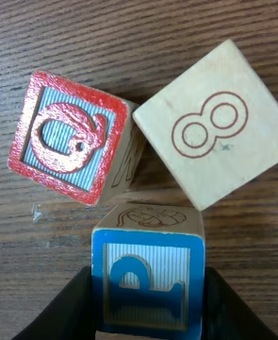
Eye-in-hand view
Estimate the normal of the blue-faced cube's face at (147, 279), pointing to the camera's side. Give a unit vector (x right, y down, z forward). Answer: (-0.19, 0.06, -0.98)
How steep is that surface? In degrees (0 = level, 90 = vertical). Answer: 5 degrees
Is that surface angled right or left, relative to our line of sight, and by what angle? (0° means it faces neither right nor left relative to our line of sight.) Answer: left by 10 degrees
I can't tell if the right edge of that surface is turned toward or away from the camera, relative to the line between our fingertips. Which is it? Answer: toward
